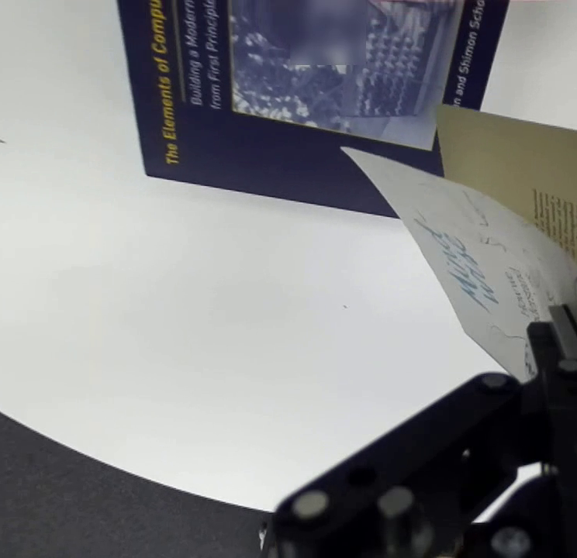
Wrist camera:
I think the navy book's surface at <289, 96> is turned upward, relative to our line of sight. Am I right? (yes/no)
No
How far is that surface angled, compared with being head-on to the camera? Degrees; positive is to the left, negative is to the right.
12
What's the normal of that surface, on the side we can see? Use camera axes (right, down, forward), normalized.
(-0.18, 0.65, -0.74)
